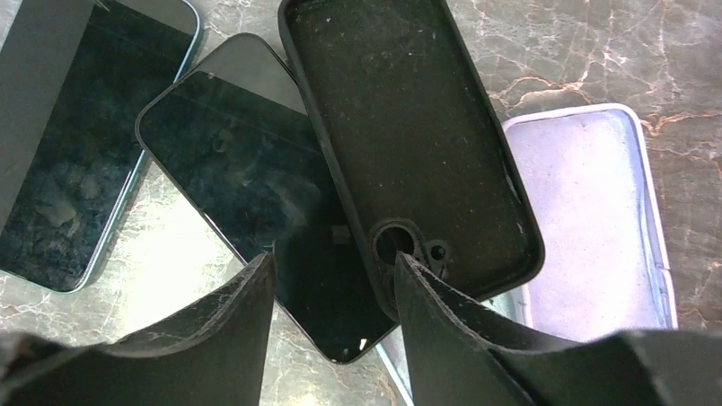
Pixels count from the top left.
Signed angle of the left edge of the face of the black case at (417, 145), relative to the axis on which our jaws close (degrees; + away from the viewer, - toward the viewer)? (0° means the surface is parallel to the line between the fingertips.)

-1

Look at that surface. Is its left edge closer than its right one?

yes

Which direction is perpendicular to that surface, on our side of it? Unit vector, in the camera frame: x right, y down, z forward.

(0.08, -0.02, -1.00)

